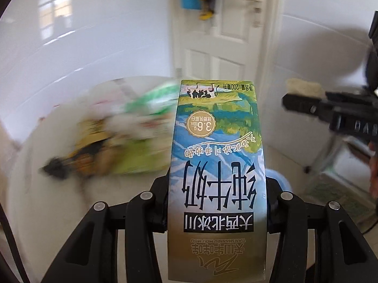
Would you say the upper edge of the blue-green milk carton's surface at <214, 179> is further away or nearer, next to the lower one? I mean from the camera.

Further away

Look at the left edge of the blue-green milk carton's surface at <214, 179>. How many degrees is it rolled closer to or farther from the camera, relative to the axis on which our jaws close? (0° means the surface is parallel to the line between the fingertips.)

0 deg

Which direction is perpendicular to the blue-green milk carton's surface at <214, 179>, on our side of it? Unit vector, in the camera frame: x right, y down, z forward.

x=-0.12, y=-0.39, z=-0.91

